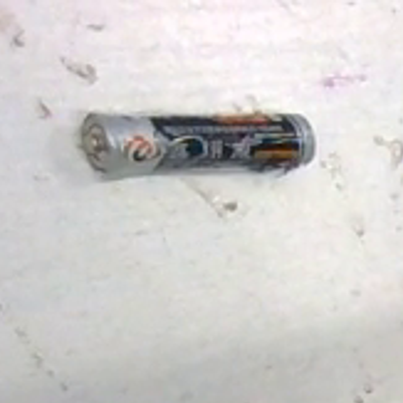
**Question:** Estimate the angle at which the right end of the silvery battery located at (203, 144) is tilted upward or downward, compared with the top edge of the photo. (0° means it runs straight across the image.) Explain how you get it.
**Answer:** Ends: right (314, 142); left (83, 146)
Result: 1° up

